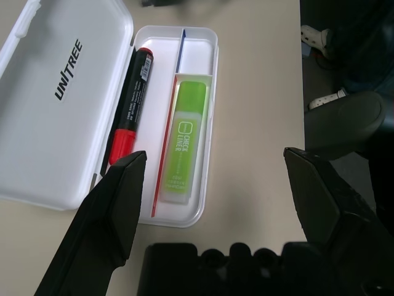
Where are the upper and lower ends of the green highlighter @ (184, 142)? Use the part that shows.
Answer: (194, 81) and (173, 202)
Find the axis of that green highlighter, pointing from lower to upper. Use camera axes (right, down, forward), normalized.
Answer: x=0.13, y=-0.92, z=0.38
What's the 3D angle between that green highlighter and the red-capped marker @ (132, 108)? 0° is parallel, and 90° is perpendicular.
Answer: 1°
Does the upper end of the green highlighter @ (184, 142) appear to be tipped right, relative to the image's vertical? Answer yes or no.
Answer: yes
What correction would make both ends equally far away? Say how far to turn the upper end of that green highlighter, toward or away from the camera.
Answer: turn it toward the camera by 25°
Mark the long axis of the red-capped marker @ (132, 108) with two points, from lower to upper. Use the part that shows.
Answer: (117, 166) and (147, 48)
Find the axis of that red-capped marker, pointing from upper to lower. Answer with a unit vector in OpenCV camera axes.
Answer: x=-0.12, y=0.92, z=-0.37
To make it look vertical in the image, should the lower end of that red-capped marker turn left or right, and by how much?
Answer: turn it right by 15°
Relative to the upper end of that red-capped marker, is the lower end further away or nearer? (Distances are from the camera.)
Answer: nearer
